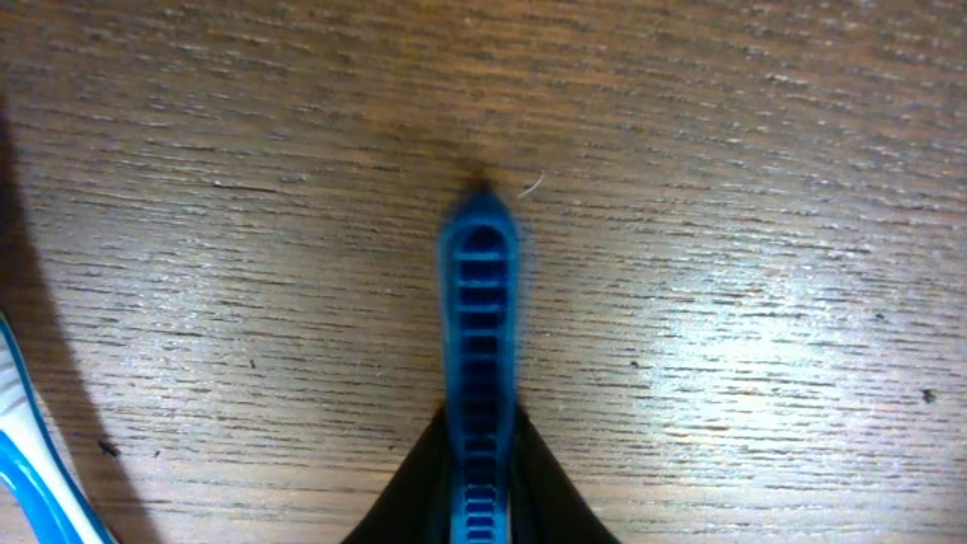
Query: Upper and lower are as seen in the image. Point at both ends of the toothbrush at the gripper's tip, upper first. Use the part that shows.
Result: [477, 191] and [480, 543]
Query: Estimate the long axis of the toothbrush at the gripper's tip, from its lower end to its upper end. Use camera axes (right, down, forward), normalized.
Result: (0.00, -0.93, -0.38)
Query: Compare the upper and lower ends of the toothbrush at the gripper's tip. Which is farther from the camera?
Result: Lower
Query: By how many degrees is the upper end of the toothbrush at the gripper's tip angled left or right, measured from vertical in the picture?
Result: 1° left
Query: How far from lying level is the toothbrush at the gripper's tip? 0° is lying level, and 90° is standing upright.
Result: 8°
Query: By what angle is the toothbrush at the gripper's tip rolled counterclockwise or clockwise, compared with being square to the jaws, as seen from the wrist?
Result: 1° counterclockwise
